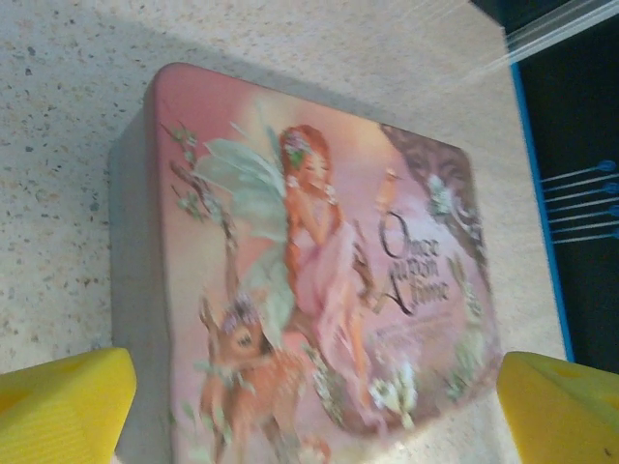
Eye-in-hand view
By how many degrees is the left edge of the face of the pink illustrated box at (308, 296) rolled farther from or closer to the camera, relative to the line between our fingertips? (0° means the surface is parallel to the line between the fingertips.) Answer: 41 deg closer.
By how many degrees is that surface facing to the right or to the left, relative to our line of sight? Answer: 40 deg right.
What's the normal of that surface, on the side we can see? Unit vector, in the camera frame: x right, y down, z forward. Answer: x=0.64, y=-0.16, z=-0.75
